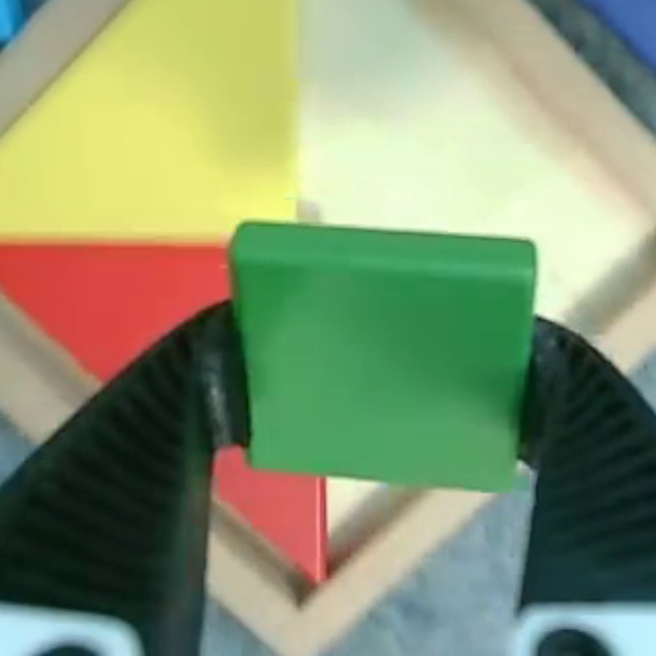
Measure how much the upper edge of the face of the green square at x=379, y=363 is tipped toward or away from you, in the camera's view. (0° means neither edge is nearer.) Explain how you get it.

Normal (right, down, forward): x=-0.15, y=0.63, z=-0.76
Result: 42° toward

